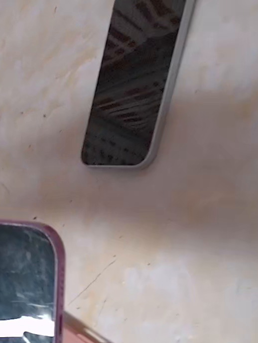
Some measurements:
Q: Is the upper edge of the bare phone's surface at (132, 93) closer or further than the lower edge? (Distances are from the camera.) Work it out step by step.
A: Normal (right, down, forward): x=-0.60, y=-0.30, z=-0.74
Result: further
